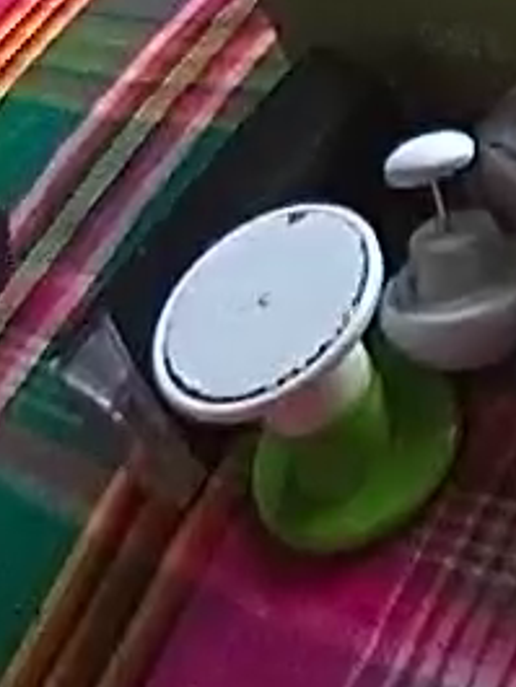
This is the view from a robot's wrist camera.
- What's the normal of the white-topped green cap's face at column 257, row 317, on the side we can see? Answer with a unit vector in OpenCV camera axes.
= x=-0.49, y=-0.63, z=-0.61
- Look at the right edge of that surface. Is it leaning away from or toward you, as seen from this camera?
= Toward me
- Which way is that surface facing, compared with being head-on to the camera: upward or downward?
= Upward
